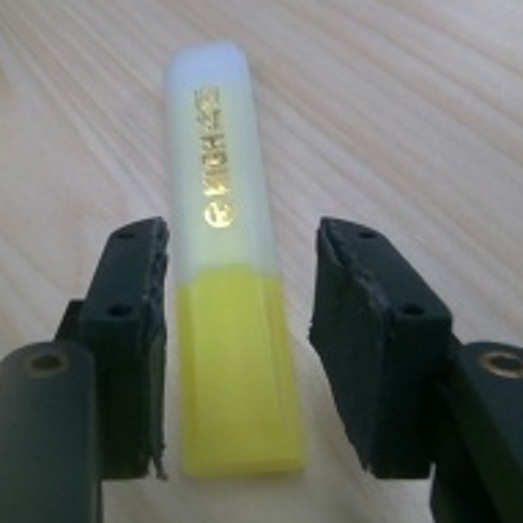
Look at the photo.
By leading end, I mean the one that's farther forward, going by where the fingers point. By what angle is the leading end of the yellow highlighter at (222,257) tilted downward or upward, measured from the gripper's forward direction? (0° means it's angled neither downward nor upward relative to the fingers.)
35° up
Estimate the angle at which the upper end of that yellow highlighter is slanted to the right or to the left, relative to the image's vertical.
6° left
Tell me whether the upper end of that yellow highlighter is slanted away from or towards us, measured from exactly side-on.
Away
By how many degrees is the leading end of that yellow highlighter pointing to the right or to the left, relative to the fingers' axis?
3° left
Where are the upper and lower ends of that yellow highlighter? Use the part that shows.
(201,46) and (243,474)
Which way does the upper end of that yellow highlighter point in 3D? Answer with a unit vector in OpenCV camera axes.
[-0.12, -0.83, 0.55]
